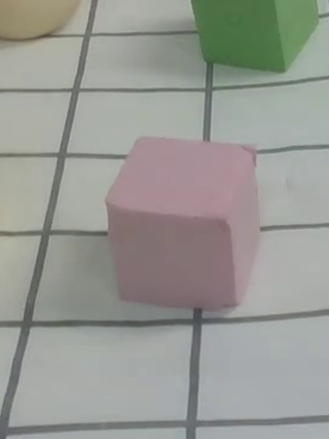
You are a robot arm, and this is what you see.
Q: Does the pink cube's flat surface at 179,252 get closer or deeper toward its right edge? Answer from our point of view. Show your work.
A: Normal (right, down, forward): x=-0.27, y=0.60, z=-0.75
Result: closer
